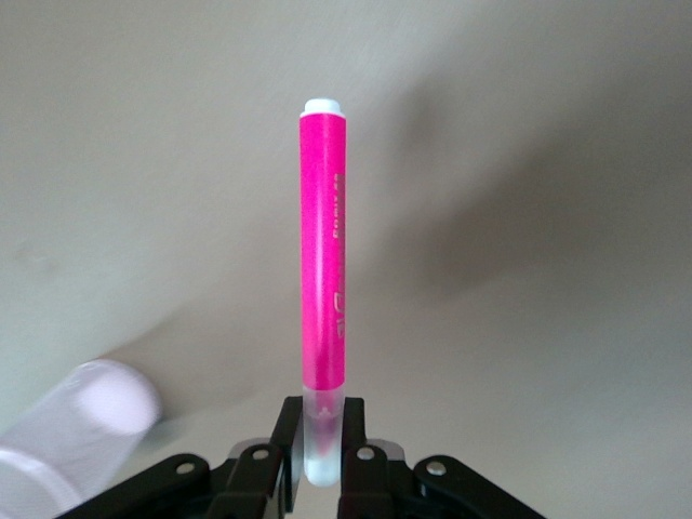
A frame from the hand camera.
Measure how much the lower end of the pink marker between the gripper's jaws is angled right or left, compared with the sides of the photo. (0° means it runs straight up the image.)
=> 0°
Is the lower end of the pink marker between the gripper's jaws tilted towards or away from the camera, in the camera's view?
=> away
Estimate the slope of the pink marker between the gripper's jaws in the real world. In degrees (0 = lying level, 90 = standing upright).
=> 13°
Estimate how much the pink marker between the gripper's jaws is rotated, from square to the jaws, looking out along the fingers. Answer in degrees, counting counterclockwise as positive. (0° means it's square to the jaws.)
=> -2
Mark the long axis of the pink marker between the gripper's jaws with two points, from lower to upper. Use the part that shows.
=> (323, 485) and (321, 99)
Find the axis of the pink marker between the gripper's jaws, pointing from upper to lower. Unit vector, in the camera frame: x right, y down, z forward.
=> (-0.01, 0.98, 0.22)
